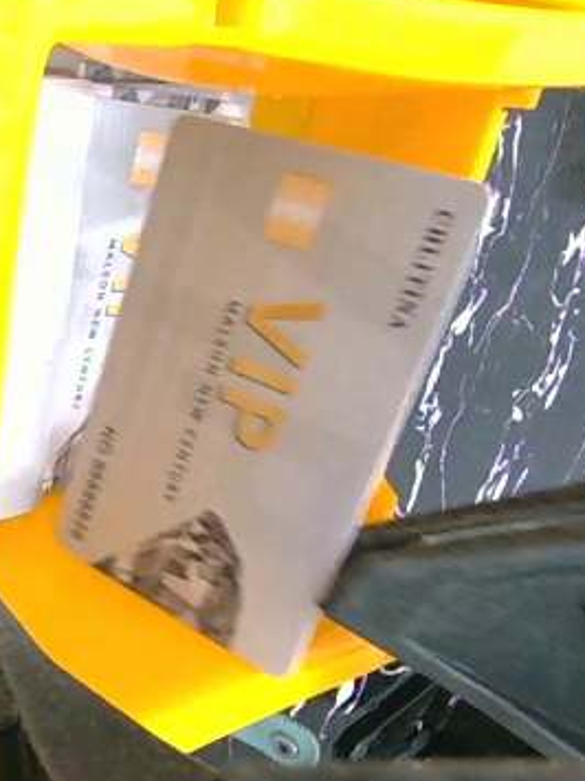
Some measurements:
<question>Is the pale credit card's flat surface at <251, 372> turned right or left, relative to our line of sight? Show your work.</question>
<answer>Normal (right, down, forward): (-0.53, -0.04, -0.85)
Result: left</answer>
